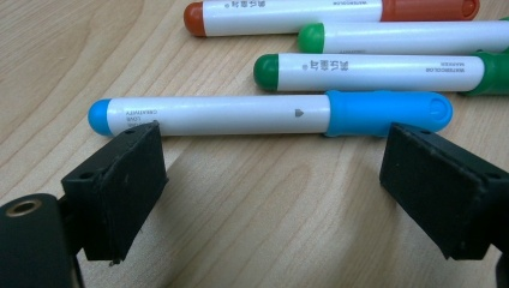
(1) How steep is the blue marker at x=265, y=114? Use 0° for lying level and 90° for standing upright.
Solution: 1°
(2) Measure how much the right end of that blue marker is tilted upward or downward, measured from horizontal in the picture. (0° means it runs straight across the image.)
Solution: 0°
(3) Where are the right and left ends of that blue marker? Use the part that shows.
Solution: x=451, y=114 and x=88, y=114
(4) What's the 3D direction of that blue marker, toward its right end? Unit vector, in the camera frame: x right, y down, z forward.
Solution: [1.00, 0.00, -0.02]
